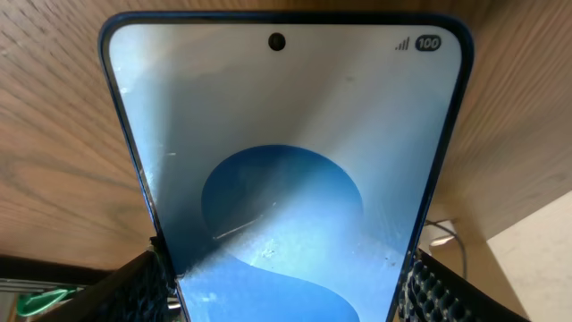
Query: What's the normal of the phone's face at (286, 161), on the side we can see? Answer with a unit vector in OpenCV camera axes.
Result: (-0.06, 0.44, -0.89)
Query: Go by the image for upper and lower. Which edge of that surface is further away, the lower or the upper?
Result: Lower.
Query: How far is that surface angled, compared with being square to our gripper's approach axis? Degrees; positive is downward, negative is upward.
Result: 0
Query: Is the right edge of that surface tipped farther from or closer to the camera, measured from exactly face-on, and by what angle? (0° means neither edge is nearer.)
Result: Closer by 4 deg.
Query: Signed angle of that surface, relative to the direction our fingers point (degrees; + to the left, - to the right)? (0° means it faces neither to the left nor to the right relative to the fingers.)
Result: 3
